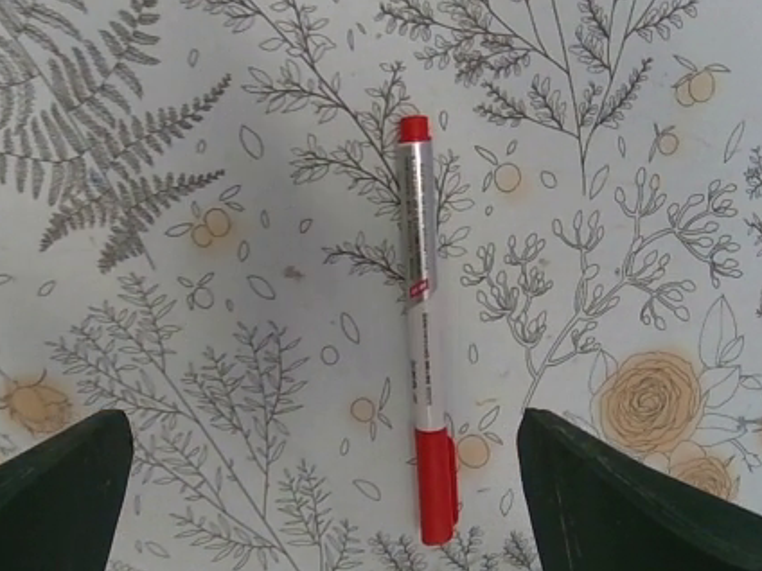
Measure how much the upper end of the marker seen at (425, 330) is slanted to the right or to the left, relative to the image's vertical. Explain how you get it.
Ends: upper (410, 116); lower (439, 544)
Result: left by 4 deg
